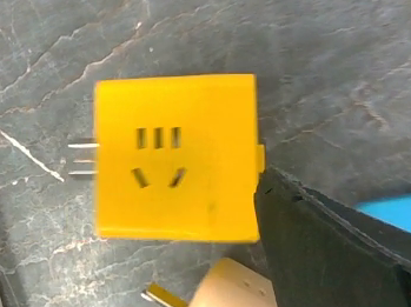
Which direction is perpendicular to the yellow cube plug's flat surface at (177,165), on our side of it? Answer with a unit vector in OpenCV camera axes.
[-0.16, -0.02, -0.99]
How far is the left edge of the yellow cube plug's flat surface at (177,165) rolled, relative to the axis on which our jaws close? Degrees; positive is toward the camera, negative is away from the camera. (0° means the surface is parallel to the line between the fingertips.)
-19
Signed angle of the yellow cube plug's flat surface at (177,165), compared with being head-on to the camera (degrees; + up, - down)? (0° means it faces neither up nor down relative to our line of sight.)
0
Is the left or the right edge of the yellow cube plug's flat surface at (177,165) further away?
the left edge
